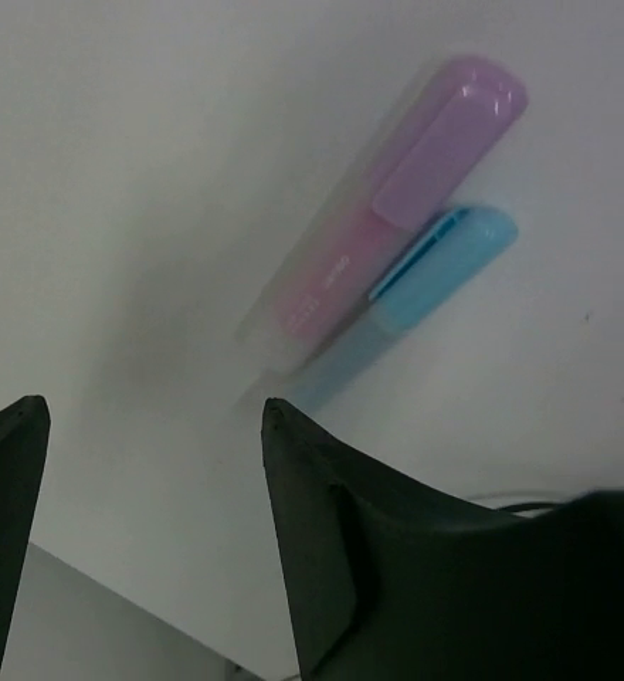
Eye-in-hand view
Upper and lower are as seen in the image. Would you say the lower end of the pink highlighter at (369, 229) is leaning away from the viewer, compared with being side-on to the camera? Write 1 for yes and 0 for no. 1
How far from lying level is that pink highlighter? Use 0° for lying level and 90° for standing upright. 7 degrees
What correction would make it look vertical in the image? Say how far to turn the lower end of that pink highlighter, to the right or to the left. Turn it 38 degrees right
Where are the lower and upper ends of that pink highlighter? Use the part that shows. (264, 362) and (498, 65)
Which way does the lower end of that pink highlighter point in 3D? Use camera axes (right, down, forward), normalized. x=-0.50, y=0.60, z=0.62
